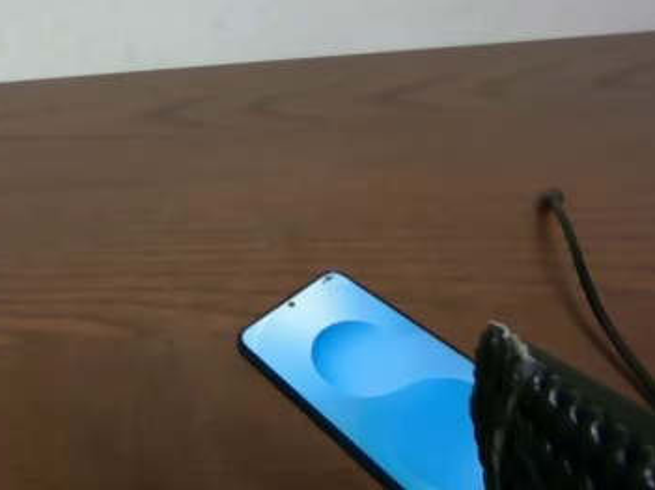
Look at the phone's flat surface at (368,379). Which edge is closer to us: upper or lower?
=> lower
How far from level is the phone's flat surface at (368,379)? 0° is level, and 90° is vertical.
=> 2°
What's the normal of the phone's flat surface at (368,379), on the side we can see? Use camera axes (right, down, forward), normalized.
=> (0.01, -0.76, -0.65)
